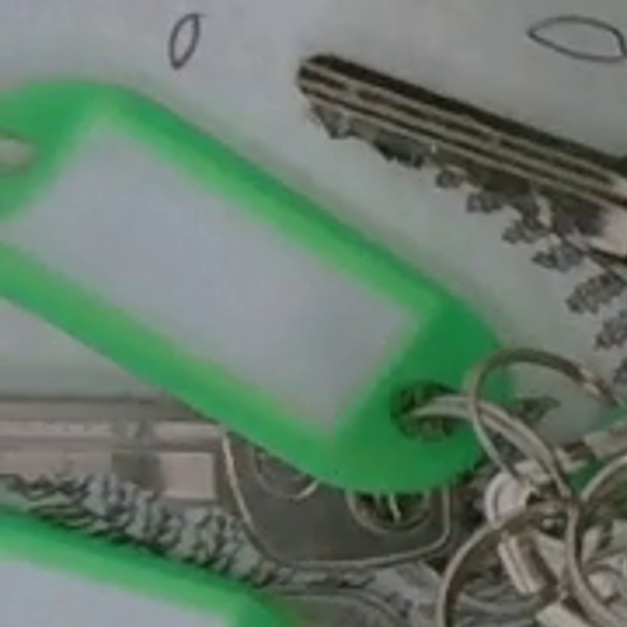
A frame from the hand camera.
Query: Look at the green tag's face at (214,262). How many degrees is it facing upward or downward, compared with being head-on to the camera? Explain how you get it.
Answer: Normal (right, down, forward): [-0.47, 0.09, -0.88]
Result: down by 4 deg
